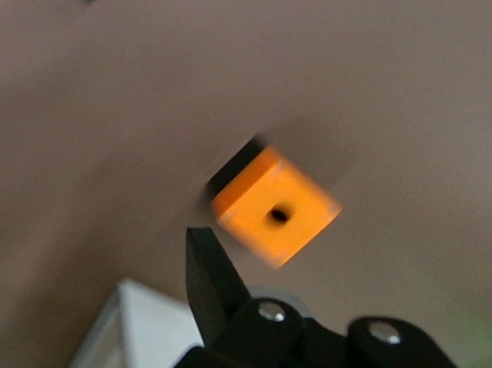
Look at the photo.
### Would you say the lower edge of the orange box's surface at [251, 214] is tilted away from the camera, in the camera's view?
Yes.

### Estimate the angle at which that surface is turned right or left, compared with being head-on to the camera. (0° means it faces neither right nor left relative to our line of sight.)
Right by 17 degrees.

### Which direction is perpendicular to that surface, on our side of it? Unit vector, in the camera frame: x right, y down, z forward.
[0.25, 0.44, -0.86]

